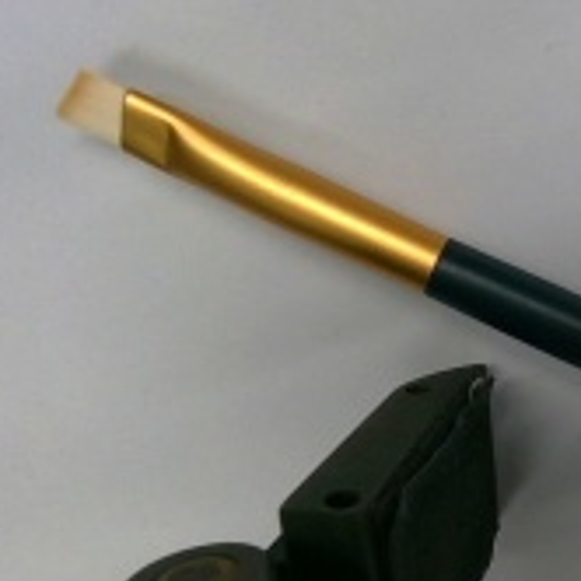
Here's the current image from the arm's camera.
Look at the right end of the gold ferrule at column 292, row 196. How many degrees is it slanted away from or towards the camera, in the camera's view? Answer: Towards by 18 degrees
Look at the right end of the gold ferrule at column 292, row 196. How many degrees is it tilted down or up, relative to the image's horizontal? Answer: Down by 24 degrees
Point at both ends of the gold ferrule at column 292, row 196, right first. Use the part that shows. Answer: column 436, row 261 and column 117, row 116
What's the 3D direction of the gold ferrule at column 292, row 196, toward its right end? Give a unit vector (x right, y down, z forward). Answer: (0.88, 0.39, -0.27)
